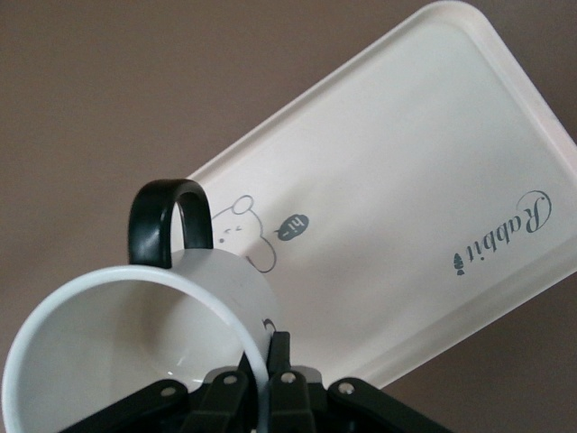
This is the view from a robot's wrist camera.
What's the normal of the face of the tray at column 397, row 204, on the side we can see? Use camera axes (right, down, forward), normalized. (-0.11, 0.02, -0.99)
